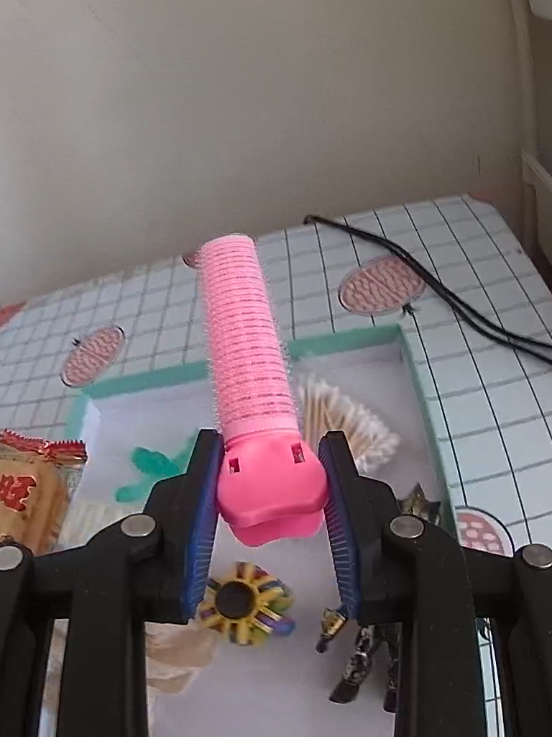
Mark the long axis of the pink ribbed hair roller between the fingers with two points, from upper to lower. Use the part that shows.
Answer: <224, 236> and <282, 541>
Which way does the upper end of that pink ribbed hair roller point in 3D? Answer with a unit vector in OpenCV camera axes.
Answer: (-0.19, -0.79, 0.58)
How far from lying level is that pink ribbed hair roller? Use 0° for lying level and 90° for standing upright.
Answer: 7 degrees
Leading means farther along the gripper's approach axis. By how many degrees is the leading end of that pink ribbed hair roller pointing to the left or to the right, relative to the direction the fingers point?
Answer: 12 degrees to the left
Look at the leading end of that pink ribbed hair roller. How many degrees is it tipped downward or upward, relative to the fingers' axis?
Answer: 33 degrees upward
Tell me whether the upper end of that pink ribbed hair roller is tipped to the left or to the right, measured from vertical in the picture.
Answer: to the left
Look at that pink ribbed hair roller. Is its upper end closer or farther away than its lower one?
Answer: farther away
